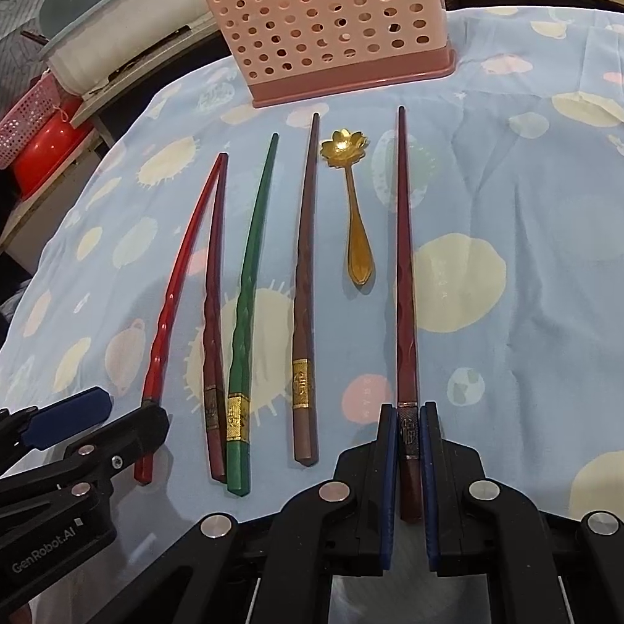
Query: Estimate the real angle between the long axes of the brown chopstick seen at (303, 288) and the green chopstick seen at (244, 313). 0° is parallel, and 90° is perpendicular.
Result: 1°
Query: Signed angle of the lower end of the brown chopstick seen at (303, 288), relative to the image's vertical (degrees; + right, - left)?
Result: -2
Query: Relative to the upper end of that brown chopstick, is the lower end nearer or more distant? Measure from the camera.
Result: Nearer
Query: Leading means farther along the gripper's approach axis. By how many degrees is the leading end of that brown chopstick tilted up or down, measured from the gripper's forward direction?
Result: Up by 43°
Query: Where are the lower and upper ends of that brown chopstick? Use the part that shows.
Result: (306, 465) and (317, 113)
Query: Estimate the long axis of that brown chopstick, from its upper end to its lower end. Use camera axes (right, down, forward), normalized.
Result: x=0.00, y=0.82, z=-0.58
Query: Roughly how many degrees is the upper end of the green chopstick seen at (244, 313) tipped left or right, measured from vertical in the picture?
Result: Right by 6°
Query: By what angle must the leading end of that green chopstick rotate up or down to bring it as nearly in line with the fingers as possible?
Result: Turn it down by 43°
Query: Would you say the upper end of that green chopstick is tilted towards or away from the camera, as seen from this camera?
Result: Away from the camera
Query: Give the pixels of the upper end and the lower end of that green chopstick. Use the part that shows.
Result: (276, 133) and (238, 495)
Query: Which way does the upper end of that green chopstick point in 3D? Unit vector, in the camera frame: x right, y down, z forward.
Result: x=-0.01, y=-0.82, z=0.57
